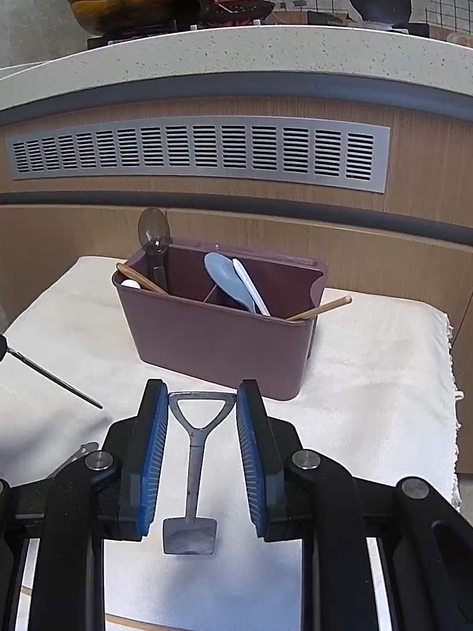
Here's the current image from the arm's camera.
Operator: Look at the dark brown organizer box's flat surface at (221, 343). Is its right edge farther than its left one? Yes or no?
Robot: No.
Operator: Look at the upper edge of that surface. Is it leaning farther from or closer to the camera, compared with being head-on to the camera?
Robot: Closer.
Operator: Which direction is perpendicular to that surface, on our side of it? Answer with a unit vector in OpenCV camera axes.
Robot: x=-0.34, y=0.64, z=-0.69
